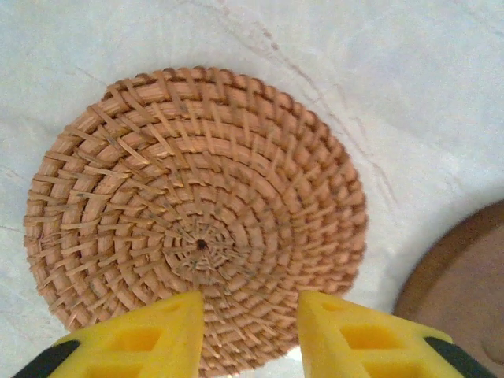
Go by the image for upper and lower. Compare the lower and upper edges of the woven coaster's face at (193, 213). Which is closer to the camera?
the upper edge
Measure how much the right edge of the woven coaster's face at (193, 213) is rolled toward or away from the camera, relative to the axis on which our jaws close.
6° away from the camera
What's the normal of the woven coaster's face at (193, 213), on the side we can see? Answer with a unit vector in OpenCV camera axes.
(0.12, 0.30, -0.95)
